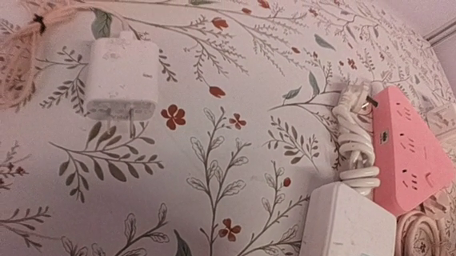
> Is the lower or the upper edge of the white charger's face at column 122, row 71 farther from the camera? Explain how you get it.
Normal (right, down, forward): x=0.41, y=-0.40, z=-0.82
Result: Upper
